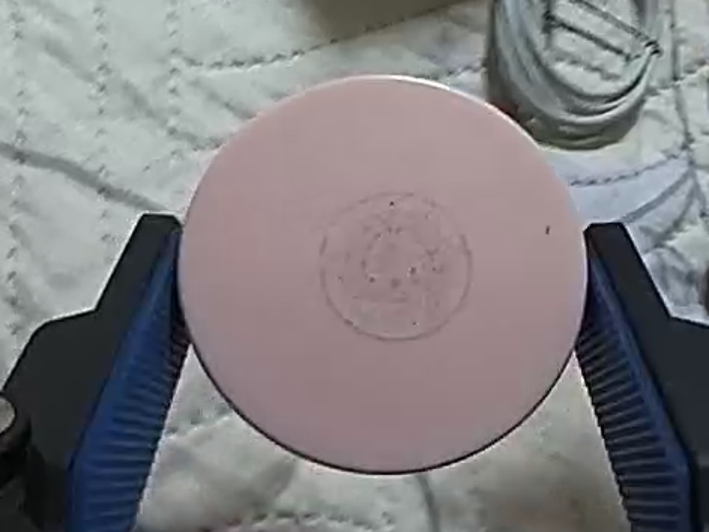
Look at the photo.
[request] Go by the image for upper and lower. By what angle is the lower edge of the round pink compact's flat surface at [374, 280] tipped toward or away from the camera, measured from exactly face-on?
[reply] toward by 7°
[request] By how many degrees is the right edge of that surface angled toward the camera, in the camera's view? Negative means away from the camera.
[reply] -4
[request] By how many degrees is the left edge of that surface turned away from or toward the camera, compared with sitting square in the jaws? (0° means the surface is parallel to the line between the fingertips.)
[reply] toward by 3°
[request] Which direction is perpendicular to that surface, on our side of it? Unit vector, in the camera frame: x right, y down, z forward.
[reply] x=0.06, y=-0.14, z=-0.99
